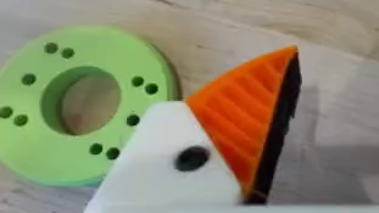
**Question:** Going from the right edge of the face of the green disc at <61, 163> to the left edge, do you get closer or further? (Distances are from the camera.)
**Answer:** Further

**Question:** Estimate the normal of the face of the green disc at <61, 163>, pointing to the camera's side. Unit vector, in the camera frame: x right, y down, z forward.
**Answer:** x=-0.18, y=-0.17, z=-0.97

